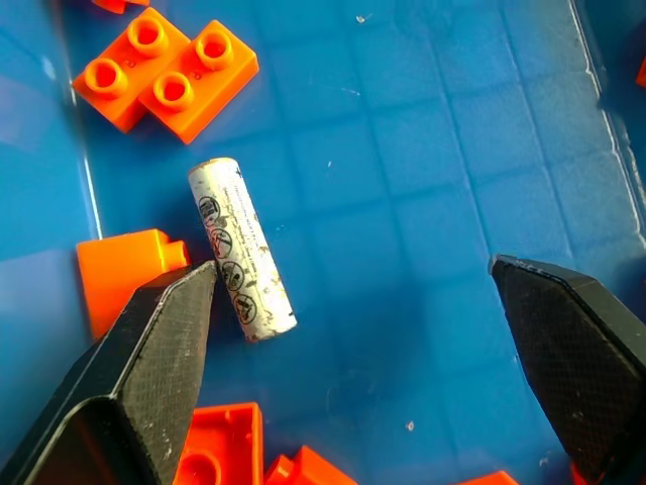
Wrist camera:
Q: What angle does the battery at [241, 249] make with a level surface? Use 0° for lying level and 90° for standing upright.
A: 4°.
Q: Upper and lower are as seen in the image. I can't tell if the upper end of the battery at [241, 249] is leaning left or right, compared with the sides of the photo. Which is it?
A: Left.
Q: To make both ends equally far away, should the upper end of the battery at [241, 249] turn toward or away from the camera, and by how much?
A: Turn it toward the camera by 4°.
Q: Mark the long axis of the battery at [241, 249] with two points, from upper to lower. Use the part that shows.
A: [209, 160] and [273, 336]
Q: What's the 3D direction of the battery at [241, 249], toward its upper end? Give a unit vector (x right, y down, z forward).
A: [-0.34, -0.94, 0.01]
